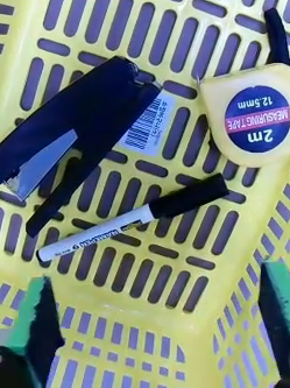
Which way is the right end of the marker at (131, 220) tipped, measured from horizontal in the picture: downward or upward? up
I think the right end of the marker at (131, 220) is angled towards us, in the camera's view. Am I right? yep
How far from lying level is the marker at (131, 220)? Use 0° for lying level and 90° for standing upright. 1 degree
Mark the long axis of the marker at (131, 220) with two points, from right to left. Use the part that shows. (225, 183) and (37, 256)
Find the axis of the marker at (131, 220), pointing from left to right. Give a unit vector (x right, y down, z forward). (0.91, -0.37, -0.19)
